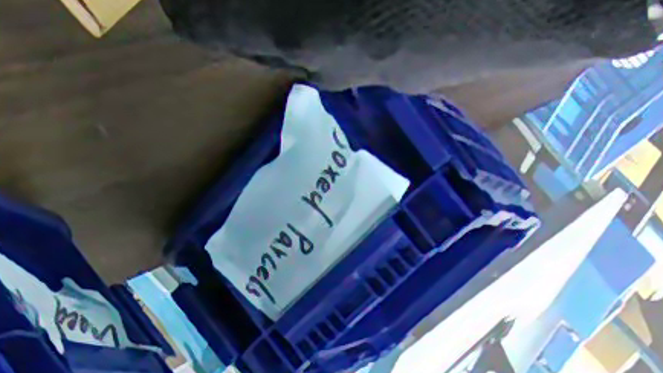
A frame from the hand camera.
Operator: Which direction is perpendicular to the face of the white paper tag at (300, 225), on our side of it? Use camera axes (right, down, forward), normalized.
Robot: [-0.31, 0.13, -0.94]
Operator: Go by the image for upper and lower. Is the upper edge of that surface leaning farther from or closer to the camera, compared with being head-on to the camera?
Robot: Closer
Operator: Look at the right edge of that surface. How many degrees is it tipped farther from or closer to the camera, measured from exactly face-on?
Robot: 20° closer
